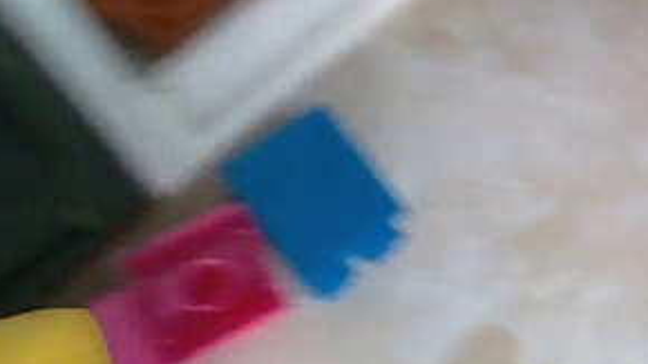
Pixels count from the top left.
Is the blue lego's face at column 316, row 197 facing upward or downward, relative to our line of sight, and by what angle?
up by 13 deg
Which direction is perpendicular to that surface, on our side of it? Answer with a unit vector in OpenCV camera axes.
[0.04, -0.24, -0.97]
